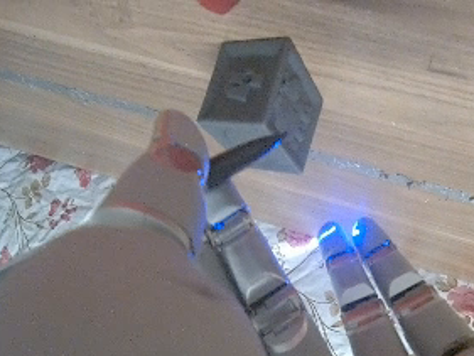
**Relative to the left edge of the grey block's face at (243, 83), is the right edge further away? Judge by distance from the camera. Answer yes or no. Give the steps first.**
Normal (right, down, forward): x=-0.55, y=-0.43, z=-0.71
Result: no

